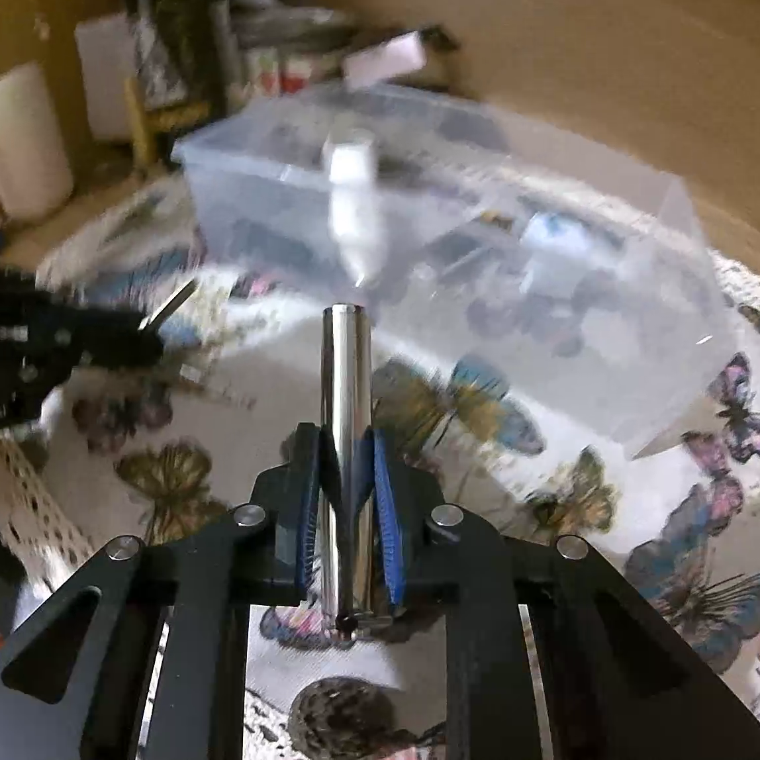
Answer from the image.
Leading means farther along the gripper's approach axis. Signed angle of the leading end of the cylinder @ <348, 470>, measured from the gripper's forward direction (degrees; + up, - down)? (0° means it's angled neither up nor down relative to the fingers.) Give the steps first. Ends: upper <345, 304>; lower <350, 633>
Axis, lower to upper (right, down, forward): (-0.03, -0.99, 0.15)
Fingers: (-0.09, -0.35, 0.93)
Result: 60
